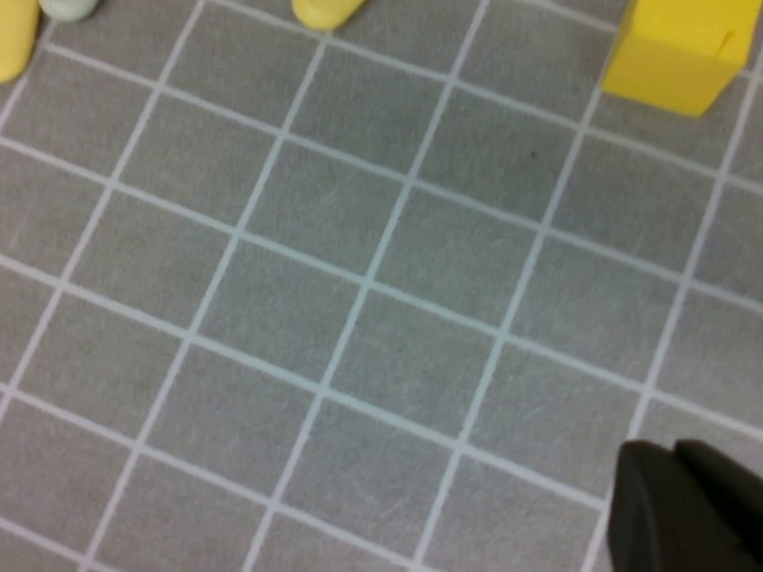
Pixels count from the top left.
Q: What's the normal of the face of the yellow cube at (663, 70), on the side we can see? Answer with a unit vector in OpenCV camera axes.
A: (-0.34, 0.92, -0.21)
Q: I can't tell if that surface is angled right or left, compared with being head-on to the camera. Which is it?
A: left
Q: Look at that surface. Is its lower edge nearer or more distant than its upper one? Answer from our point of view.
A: more distant
